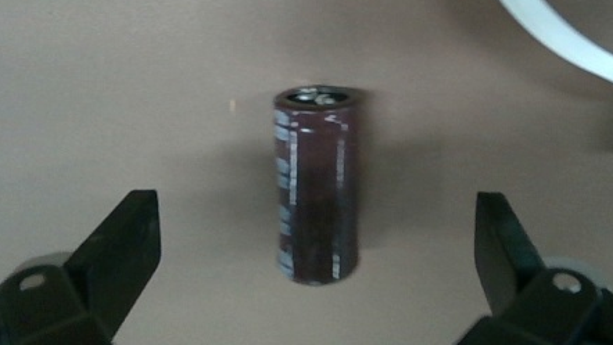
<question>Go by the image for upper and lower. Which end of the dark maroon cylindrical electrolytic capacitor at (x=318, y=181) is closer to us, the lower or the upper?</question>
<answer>The upper end</answer>
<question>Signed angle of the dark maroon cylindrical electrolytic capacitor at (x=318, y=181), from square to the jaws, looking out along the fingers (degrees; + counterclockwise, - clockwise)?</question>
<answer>-3</answer>
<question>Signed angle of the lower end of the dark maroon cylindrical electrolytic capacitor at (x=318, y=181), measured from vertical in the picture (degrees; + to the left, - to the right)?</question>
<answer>2</answer>
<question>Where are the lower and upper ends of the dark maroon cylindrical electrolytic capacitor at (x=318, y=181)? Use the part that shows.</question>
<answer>(x=315, y=284) and (x=321, y=86)</answer>
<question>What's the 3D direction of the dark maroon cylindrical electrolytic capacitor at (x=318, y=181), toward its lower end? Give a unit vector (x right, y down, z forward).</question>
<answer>(-0.02, 0.92, 0.39)</answer>
